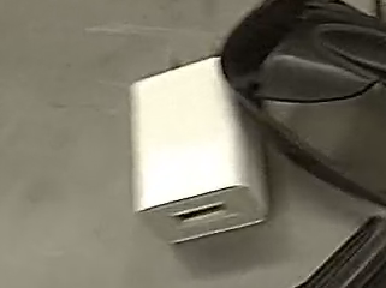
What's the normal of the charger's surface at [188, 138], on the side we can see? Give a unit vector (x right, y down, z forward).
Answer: [-0.43, -0.48, -0.77]
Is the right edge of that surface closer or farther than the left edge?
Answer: closer
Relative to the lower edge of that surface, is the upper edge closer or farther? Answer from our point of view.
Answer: farther
